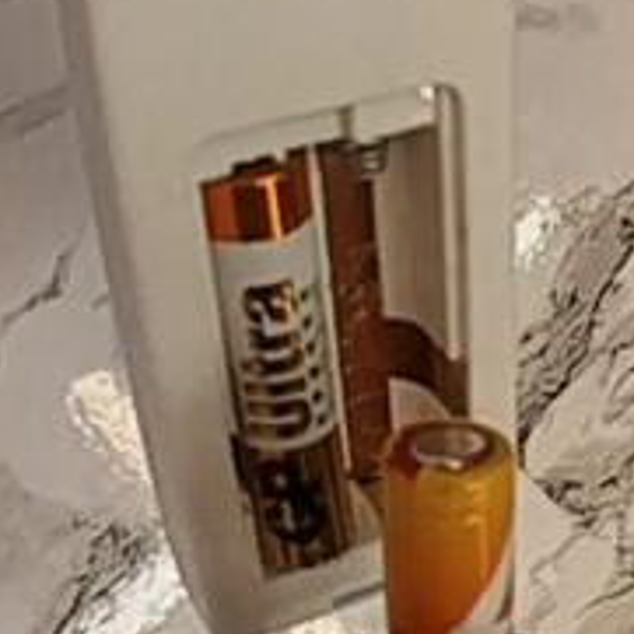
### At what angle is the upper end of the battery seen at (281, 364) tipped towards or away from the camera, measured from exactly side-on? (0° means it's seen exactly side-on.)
36° towards

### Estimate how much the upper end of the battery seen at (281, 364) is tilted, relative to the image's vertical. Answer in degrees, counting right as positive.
-7

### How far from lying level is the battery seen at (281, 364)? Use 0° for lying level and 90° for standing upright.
24°

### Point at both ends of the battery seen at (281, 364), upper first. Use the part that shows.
(258, 159) and (308, 568)

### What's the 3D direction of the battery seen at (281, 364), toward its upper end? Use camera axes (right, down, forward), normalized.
[-0.08, -0.84, -0.54]

